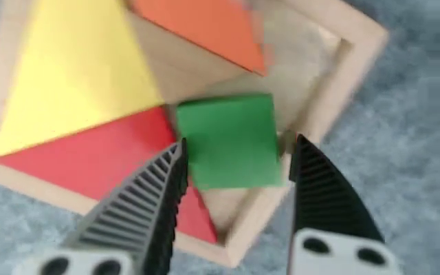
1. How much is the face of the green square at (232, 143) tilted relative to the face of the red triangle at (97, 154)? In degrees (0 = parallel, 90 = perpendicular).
4°
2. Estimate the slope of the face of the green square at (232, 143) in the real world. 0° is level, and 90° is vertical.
3°
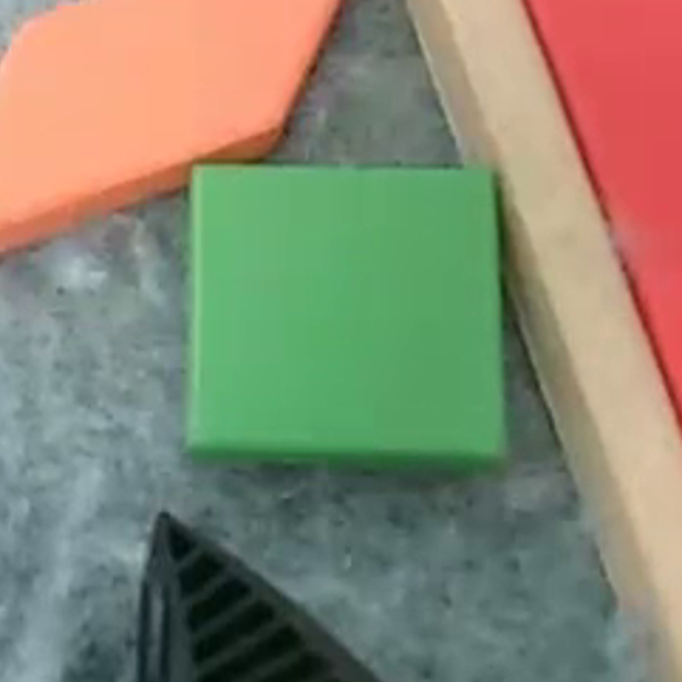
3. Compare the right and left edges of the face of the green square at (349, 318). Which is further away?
Right
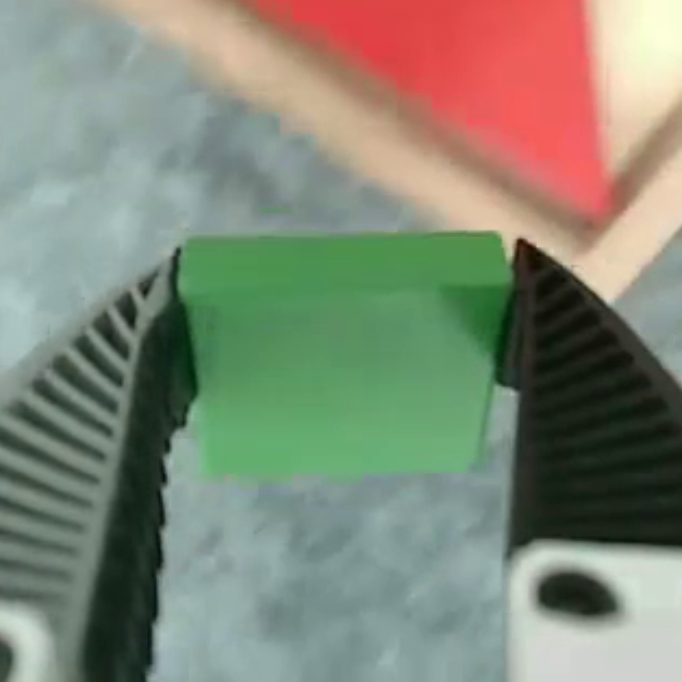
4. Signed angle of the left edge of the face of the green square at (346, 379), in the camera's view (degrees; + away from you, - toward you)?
-6
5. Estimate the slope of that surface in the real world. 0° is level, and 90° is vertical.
17°
